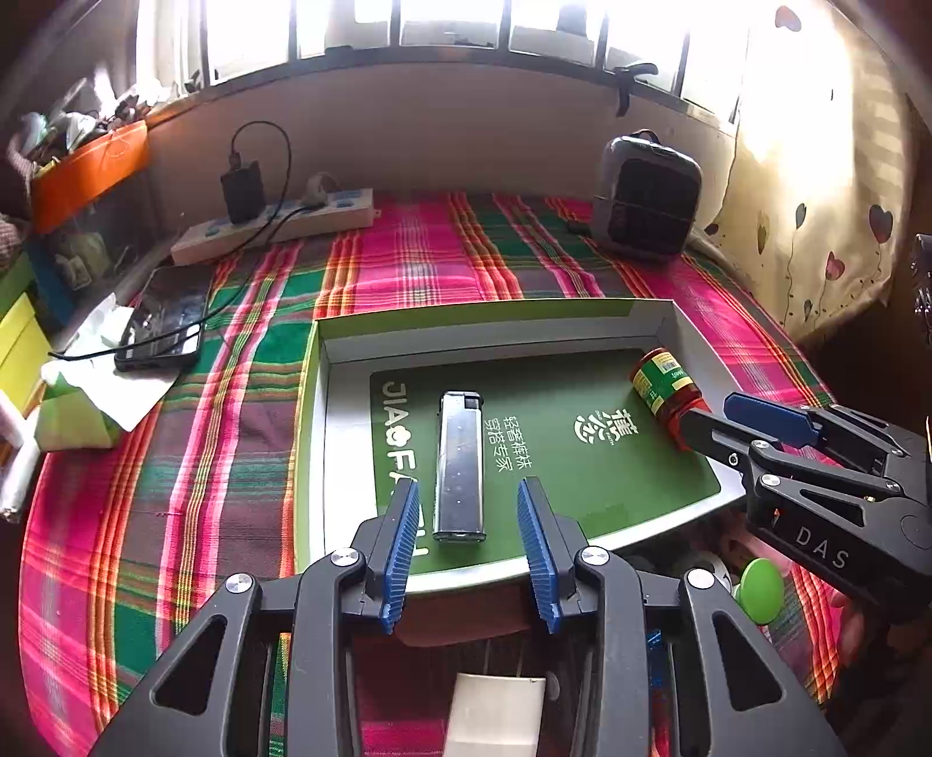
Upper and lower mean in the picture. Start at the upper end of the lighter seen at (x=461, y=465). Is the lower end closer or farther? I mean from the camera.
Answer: Closer.
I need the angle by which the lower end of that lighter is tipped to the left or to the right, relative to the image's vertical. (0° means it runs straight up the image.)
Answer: To the left by 2°.
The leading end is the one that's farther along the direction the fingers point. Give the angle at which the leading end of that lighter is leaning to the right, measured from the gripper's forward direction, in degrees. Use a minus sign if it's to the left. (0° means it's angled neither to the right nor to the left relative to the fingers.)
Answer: 2
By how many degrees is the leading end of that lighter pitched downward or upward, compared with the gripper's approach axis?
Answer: Upward by 35°.
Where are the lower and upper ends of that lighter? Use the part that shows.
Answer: (x=458, y=540) and (x=463, y=390)
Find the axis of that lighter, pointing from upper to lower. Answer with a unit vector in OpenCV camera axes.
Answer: [-0.02, 0.74, -0.67]
